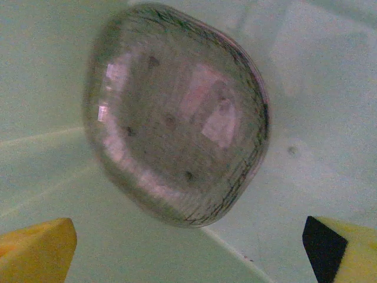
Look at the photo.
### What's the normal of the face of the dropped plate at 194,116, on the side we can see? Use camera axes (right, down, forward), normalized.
(-0.47, 0.27, -0.84)

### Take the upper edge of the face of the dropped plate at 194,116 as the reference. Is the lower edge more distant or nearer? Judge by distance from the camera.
more distant

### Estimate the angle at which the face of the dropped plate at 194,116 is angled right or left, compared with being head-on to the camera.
left by 27 degrees

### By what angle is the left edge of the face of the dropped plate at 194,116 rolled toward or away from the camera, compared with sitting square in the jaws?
away by 28 degrees

